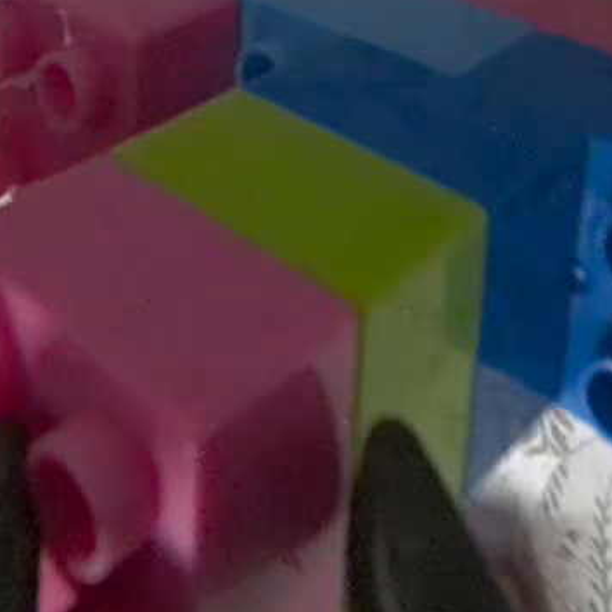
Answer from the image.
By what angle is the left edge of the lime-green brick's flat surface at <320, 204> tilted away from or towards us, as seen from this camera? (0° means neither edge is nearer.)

8° towards

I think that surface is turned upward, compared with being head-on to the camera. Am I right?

yes

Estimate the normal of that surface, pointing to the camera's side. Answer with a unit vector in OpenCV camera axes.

[0.07, -0.80, -0.59]

